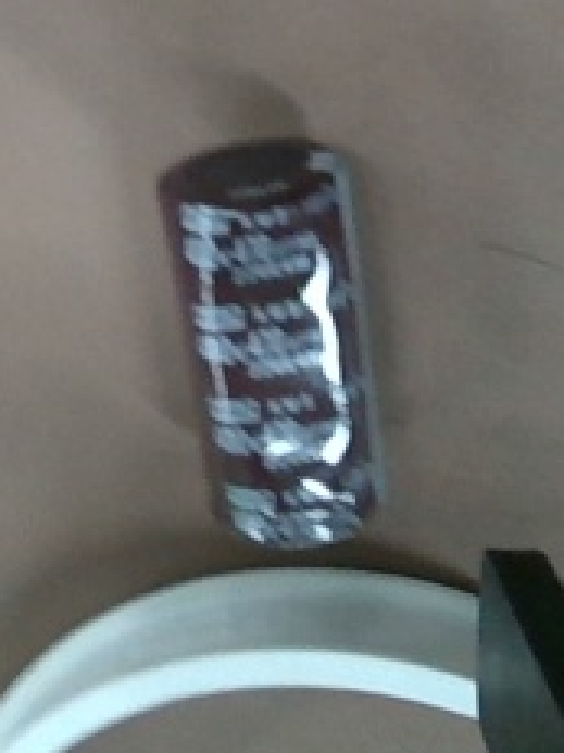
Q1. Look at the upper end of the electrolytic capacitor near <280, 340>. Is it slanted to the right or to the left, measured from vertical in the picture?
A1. Left

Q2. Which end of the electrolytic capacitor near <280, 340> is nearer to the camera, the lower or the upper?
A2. Upper

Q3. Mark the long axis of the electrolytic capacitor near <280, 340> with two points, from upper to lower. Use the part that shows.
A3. <252, 142> and <310, 548>

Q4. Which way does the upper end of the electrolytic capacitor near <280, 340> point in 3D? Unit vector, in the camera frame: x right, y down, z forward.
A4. (-0.12, -0.88, -0.46)

